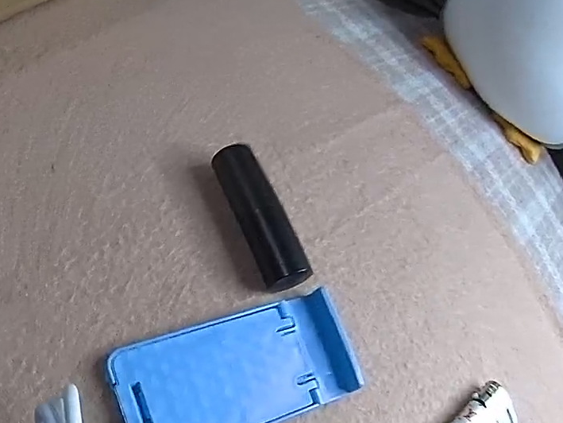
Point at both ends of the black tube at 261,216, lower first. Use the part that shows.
291,288 and 228,146
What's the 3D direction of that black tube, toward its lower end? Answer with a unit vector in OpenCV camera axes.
x=0.37, y=0.85, z=-0.37
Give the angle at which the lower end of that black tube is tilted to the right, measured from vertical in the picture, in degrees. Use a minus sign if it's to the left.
24
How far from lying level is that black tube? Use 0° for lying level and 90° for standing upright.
2 deg
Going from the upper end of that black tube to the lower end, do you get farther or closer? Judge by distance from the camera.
Closer
